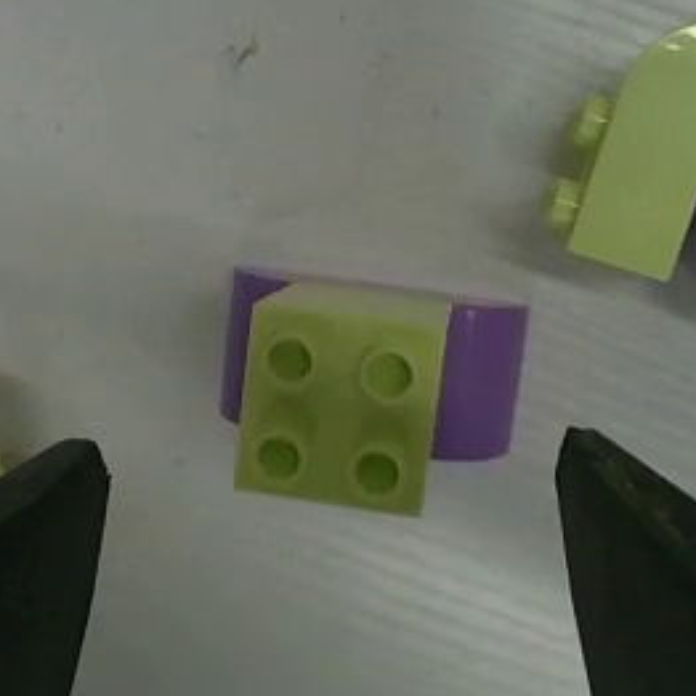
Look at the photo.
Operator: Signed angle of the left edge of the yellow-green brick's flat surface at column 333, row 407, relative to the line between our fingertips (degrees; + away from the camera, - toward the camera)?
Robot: 7
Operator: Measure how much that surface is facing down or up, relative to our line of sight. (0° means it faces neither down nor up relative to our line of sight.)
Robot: down by 12°
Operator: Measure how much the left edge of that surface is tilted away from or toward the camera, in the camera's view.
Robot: away by 9°
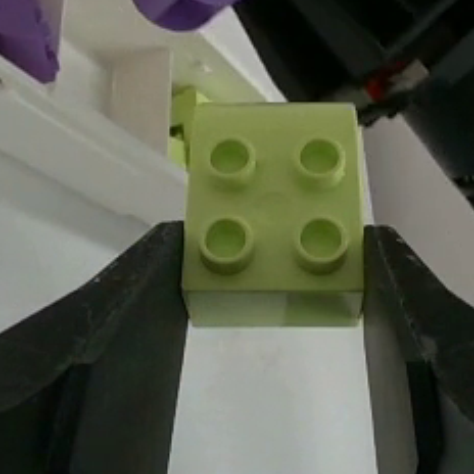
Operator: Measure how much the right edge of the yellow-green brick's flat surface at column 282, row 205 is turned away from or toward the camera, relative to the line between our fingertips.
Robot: away by 7°
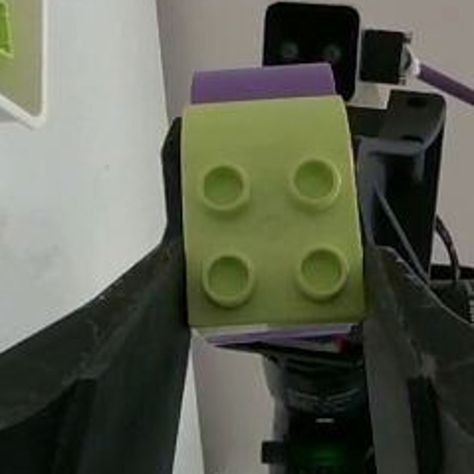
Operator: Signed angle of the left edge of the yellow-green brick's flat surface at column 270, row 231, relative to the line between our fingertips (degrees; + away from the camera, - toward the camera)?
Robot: -7
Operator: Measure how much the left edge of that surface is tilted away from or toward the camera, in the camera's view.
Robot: toward by 3°
